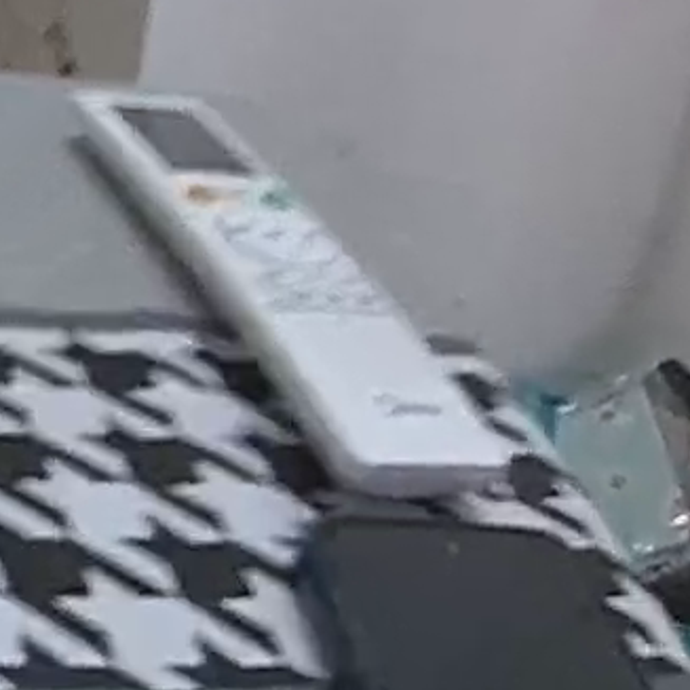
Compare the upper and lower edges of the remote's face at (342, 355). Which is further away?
upper
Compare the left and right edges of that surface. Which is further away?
right
